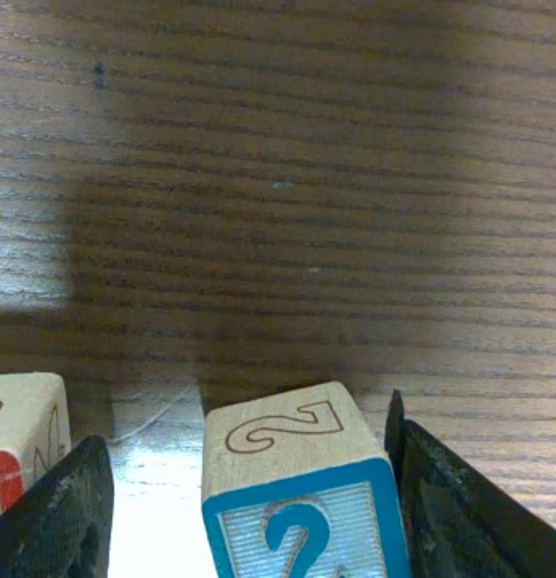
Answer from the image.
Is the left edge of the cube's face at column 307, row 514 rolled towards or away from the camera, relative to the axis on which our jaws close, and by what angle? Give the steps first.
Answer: Normal (right, down, forward): [0.15, 0.11, -0.98]
Line between the fingertips: [1.00, 0.01, 0.07]
Result: 5° towards the camera
